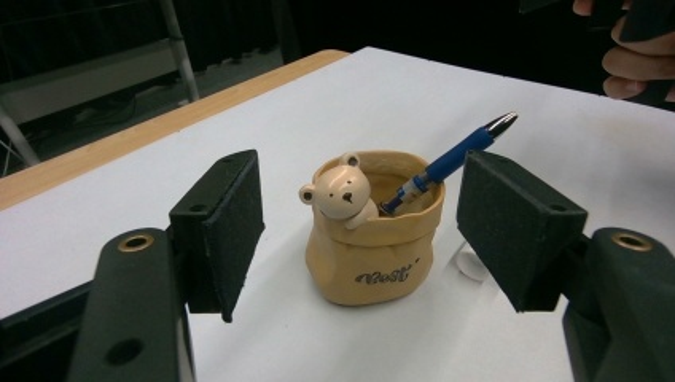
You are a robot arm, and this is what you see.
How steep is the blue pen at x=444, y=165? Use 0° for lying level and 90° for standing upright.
46 degrees
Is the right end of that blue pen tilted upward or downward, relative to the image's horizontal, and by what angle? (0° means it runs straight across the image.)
Upward by 37 degrees
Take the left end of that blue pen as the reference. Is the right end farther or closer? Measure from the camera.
Closer
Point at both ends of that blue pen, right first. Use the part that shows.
x=514, y=113 and x=381, y=211
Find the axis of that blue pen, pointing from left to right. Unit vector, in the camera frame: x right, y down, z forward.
x=0.67, y=-0.57, z=-0.47
